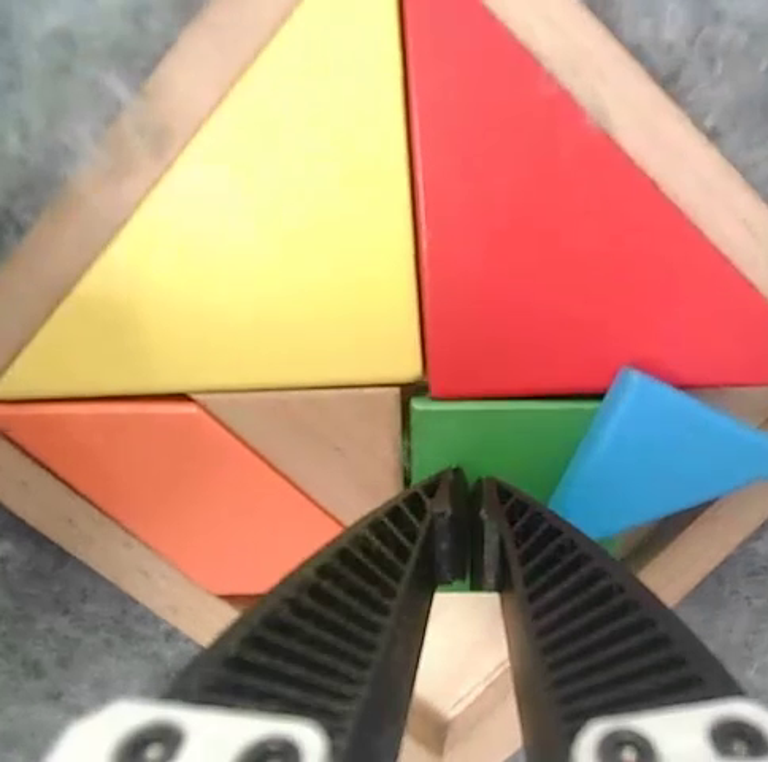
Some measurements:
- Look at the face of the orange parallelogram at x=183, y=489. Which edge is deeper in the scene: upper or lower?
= lower
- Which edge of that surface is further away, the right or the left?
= left
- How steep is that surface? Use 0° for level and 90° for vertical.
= 2°
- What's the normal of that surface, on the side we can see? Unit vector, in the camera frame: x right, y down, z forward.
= [-0.13, 0.28, -0.95]
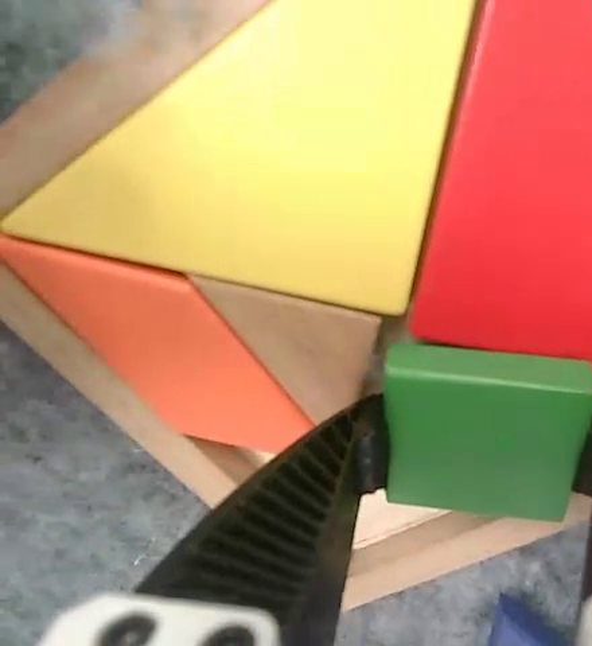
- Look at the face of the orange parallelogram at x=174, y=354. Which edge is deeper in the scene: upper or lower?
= lower
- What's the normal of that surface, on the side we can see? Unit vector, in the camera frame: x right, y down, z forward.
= [-0.24, 0.53, -0.82]
